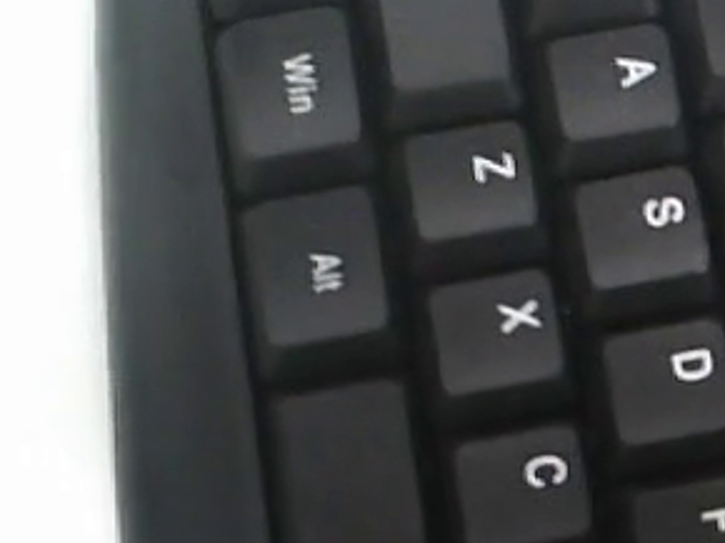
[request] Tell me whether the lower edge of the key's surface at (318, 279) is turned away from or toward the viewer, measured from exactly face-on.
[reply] toward
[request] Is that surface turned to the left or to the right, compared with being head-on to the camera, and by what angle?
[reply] 25° left
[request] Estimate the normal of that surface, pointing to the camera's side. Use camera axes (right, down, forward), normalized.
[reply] [-0.37, -0.32, -0.87]
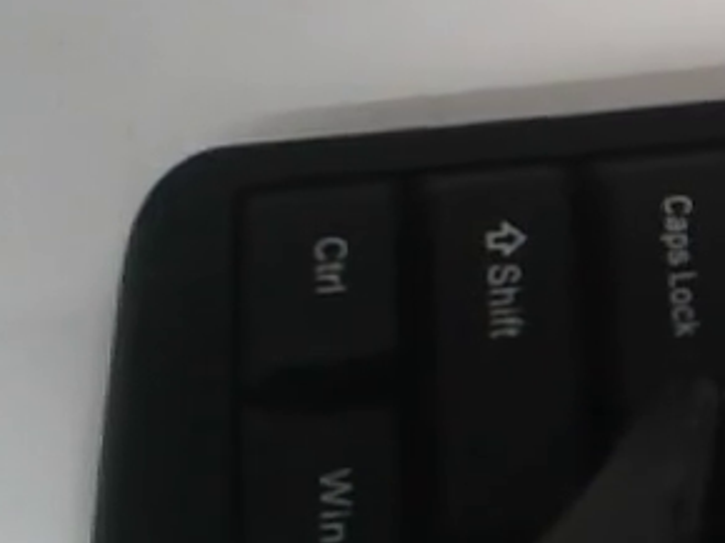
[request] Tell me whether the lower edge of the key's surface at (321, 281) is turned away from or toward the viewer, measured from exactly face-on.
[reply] toward
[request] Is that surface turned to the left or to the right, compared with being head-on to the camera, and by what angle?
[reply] 25° left
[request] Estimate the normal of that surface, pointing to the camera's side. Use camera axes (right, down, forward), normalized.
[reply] [-0.38, -0.22, -0.90]
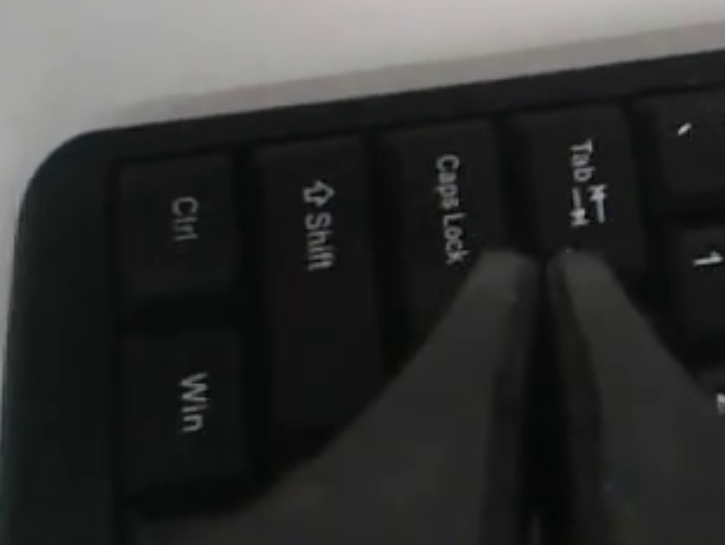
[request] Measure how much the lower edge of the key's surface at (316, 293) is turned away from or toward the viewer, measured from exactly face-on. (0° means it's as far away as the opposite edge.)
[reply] 6° toward
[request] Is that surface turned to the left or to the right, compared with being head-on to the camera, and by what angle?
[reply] 11° left
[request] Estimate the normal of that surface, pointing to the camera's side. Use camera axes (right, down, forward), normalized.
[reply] [-0.15, -0.11, -0.98]
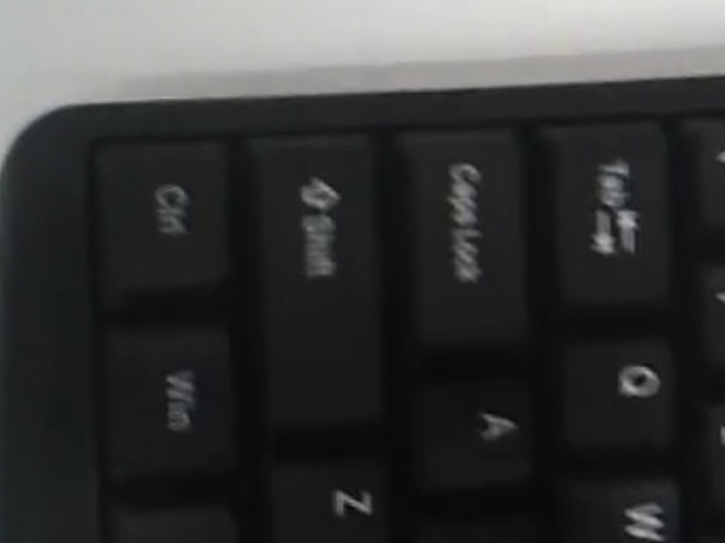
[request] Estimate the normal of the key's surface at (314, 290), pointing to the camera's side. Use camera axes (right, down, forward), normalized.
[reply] [-0.21, -0.17, -0.96]
